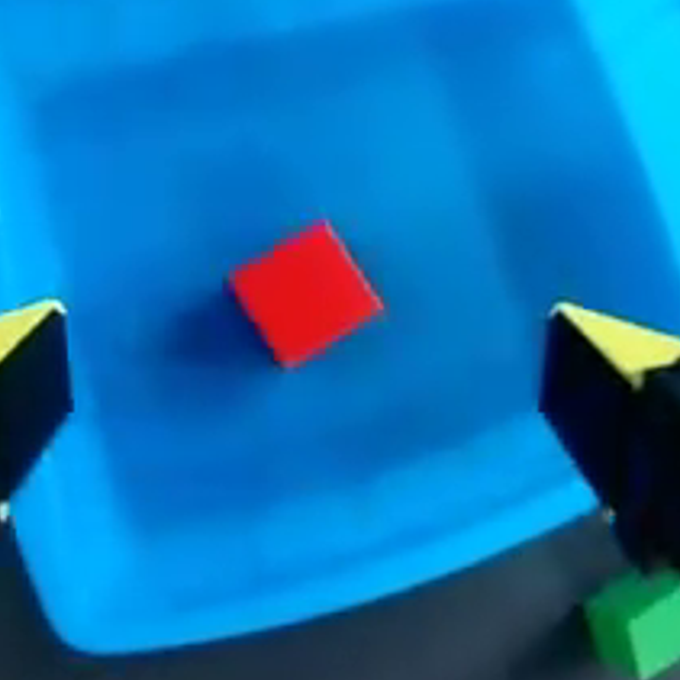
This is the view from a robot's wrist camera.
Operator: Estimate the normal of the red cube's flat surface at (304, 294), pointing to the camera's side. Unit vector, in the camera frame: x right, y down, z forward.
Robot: [0.20, 0.01, -0.98]
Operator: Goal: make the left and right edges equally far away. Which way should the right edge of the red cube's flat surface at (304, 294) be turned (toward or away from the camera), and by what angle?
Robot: turn it 9 degrees toward the camera
